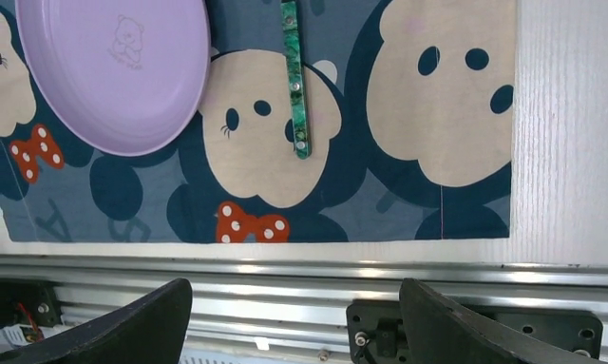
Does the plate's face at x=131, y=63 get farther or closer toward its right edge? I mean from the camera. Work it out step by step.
Normal (right, down, forward): x=-0.34, y=0.24, z=-0.91
Result: Closer.
